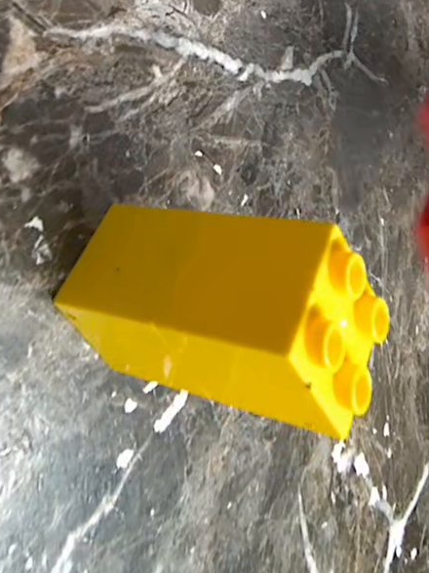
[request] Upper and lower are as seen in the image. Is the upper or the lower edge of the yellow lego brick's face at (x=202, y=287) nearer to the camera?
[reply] Lower
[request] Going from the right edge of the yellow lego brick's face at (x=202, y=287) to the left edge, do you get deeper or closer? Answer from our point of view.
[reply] Deeper
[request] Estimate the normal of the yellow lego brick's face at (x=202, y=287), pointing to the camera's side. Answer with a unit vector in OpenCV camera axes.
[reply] x=-0.47, y=-0.51, z=-0.72
